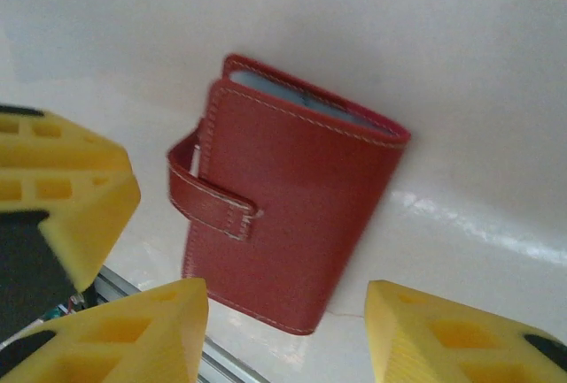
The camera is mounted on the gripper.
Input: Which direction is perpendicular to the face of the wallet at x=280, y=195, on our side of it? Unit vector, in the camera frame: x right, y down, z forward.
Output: x=-0.25, y=0.51, z=-0.82
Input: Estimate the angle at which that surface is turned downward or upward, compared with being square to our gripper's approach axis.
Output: 2° downward
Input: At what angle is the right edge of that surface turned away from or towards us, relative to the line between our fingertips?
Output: 14° towards us
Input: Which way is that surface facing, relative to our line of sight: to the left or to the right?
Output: To the left
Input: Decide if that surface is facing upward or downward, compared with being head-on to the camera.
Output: Downward
